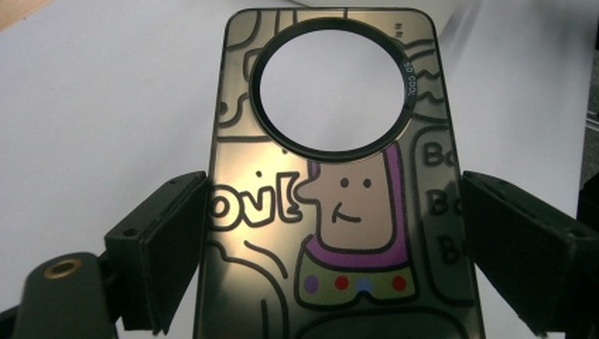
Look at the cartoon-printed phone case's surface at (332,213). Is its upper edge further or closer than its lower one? Further.
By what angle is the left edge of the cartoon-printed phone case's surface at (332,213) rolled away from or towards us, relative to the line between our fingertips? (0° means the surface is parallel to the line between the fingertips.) 1° away from us.
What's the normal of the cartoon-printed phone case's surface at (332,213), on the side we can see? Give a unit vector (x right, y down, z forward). (-0.03, -0.35, -0.94)
